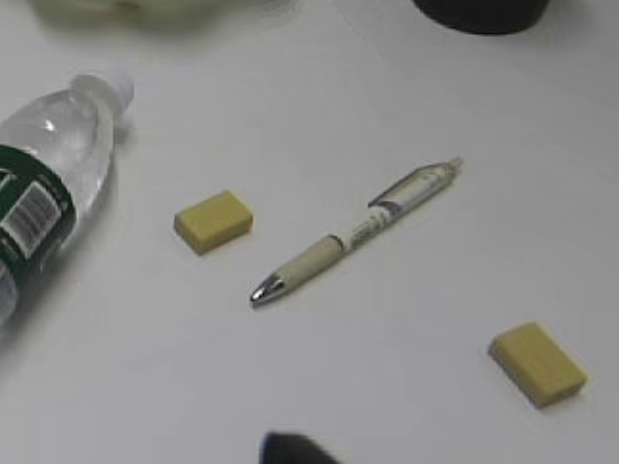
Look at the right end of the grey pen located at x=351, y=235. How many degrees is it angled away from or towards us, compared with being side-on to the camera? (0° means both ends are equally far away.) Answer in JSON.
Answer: {"direction": "away", "degrees": 40}
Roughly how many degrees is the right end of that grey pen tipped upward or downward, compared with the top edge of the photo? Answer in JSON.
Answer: {"direction": "up", "degrees": 35}
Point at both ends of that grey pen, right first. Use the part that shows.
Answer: x=460, y=159 and x=251, y=305
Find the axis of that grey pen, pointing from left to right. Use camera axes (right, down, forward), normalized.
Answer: (0.64, -0.46, 0.61)
